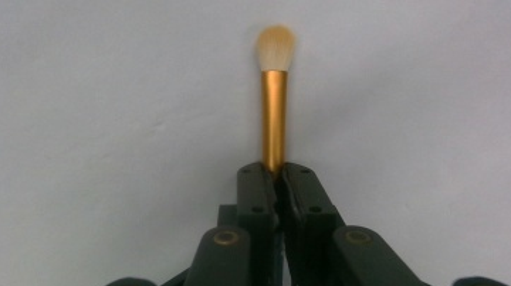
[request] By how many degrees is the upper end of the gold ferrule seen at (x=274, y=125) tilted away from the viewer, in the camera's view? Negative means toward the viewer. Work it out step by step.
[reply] Ends: upper (x=275, y=71); lower (x=273, y=177)
Axis, lower to upper (right, down, forward): (0.00, -0.99, -0.14)
Result: -5
